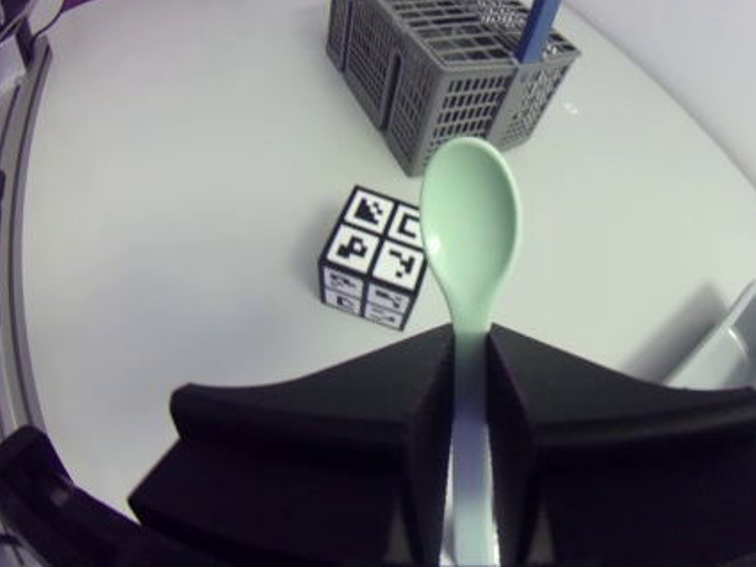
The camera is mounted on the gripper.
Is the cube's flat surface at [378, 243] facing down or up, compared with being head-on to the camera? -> Up
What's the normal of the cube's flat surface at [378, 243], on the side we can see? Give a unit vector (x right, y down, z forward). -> (0.09, -0.42, -0.90)
